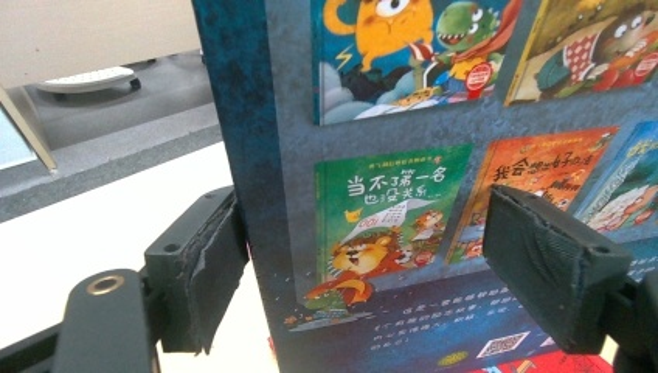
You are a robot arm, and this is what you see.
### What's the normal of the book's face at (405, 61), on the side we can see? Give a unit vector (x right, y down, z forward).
x=0.20, y=0.58, z=-0.79

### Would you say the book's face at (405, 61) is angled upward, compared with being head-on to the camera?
No

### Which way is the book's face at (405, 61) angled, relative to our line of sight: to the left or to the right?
Right

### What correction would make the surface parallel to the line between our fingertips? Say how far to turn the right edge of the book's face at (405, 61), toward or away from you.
Turn it toward me by 12 degrees

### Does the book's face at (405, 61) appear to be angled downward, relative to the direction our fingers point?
Yes

